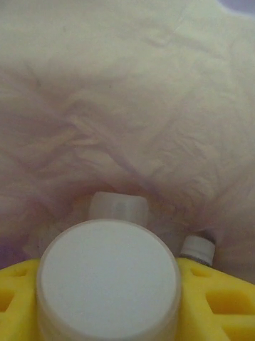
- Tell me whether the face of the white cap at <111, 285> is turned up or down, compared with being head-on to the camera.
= Up.
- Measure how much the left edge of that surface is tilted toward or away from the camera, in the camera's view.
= 4° toward the camera.
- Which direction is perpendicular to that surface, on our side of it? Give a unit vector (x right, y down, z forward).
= (0.10, -0.79, -0.60)
